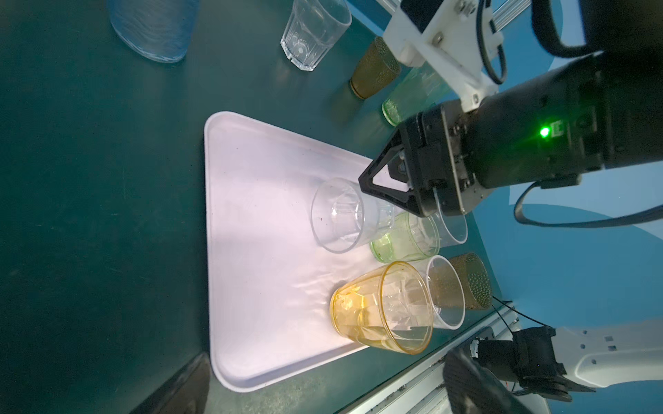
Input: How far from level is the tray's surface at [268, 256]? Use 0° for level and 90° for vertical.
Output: 0°
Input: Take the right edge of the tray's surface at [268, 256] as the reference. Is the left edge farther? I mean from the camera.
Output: no
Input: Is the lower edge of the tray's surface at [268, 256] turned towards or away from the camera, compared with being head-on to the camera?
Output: towards
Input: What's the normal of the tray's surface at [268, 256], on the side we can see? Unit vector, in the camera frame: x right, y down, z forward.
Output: (0.61, -0.35, -0.71)
